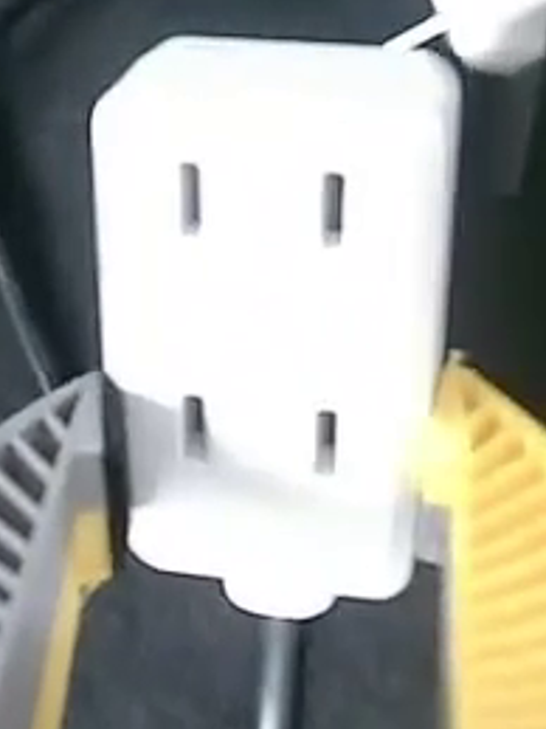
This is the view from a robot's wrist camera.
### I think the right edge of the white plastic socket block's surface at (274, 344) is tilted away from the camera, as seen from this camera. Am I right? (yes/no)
no

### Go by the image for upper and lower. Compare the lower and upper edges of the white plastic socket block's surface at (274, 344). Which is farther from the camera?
the lower edge

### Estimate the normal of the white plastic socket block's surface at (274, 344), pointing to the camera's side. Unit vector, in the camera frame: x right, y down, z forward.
(-0.20, 0.42, -0.88)

